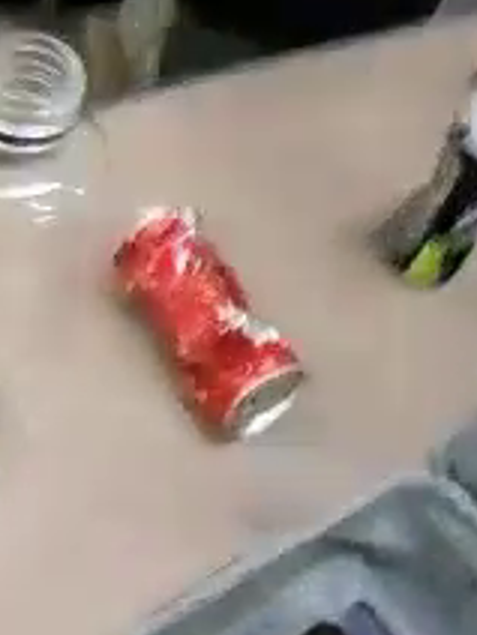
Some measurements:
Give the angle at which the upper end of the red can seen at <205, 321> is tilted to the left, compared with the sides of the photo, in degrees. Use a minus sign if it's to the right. 33
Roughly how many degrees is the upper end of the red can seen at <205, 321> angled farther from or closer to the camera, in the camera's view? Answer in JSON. {"direction": "farther", "degrees": 27}
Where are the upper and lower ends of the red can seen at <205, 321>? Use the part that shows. <139, 220> and <272, 421>
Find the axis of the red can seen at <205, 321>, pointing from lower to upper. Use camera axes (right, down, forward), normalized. [-0.51, -0.74, 0.43]
